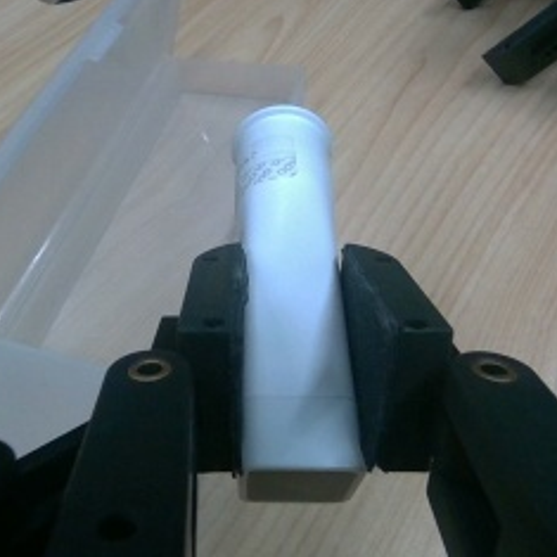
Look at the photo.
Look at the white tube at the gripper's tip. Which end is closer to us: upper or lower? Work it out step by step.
Ends: upper (279, 105); lower (307, 502)
Axis, lower to upper (right, down, forward): x=-0.04, y=-0.83, z=0.56
Result: The lower end

